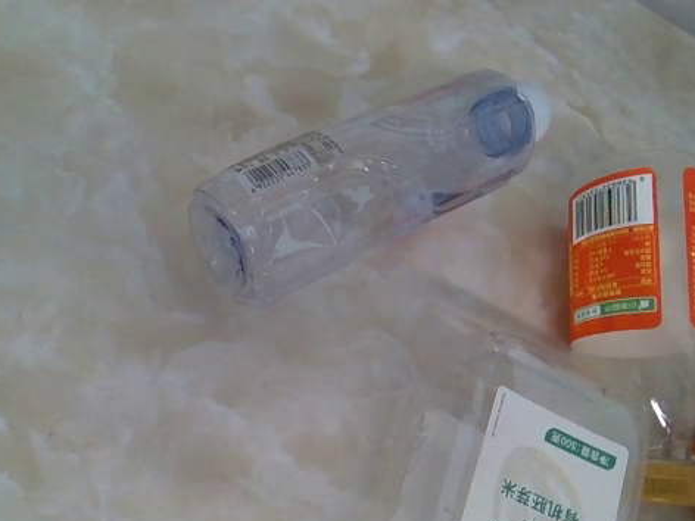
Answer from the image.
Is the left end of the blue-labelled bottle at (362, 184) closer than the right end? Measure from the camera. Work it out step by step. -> Ends: left (204, 258); right (546, 100)
Axis, right to left (right, down, forward): [-0.71, 0.38, -0.59]
Result: yep
